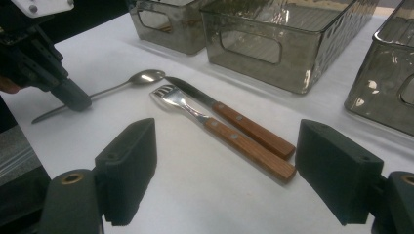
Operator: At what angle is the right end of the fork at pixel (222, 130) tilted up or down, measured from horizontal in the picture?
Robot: 34 deg down
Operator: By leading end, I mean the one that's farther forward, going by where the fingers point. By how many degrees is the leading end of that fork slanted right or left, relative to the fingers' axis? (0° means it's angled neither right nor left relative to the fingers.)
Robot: 44 deg left
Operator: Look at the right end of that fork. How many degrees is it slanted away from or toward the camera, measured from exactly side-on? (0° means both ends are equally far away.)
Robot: 36 deg toward
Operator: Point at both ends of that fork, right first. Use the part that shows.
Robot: (292, 178) and (156, 86)
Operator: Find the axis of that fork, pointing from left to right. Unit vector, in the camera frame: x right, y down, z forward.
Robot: x=0.67, y=0.45, z=-0.59
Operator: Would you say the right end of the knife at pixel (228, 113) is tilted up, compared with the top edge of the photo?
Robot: no
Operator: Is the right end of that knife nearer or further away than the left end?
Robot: nearer
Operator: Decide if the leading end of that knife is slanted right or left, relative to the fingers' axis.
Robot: left
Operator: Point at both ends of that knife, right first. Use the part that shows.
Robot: (292, 154) and (166, 75)
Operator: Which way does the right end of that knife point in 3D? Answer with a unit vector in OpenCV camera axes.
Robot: x=0.64, y=0.45, z=-0.62
